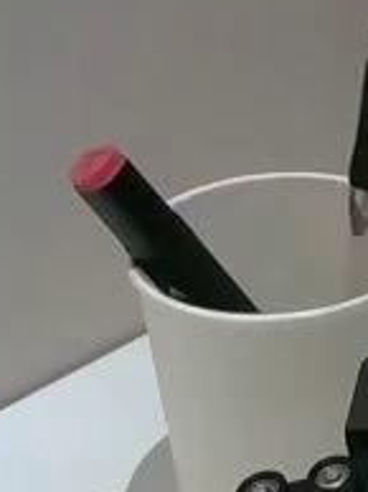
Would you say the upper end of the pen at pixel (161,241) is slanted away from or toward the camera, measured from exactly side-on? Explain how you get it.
Ends: upper (79,157); lower (242,322)
Axis, lower to upper (right, down, forward): (-0.58, -0.62, -0.52)
Result: Toward
